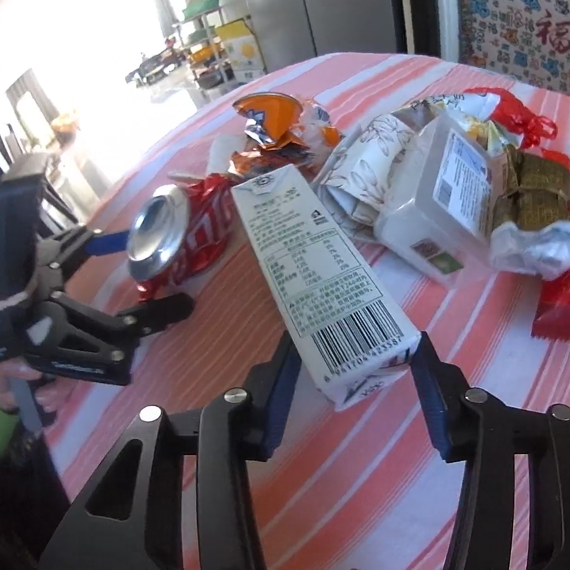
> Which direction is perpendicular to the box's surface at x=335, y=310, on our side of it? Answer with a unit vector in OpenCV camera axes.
(-0.24, -0.41, -0.88)
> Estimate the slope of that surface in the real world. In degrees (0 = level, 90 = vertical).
9°
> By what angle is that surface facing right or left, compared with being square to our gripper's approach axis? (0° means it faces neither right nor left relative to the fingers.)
left by 3°
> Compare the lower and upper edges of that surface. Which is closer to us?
lower
